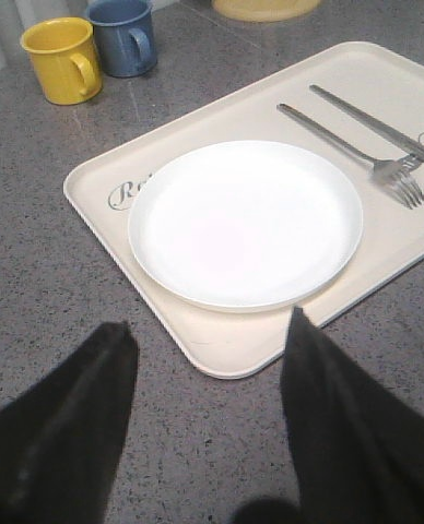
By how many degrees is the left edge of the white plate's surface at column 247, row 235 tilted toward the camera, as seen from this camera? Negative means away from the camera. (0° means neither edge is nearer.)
-4
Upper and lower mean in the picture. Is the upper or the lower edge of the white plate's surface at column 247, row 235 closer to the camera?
the lower edge
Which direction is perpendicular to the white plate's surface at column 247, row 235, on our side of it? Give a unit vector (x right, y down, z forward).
[-0.10, -0.63, -0.77]
